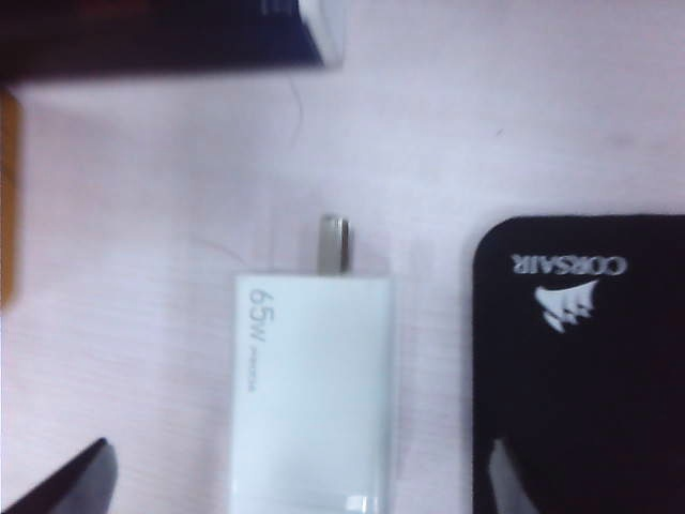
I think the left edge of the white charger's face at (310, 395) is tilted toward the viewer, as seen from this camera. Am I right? No.
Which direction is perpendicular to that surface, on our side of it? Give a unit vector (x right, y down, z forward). [-0.14, 0.03, -0.99]
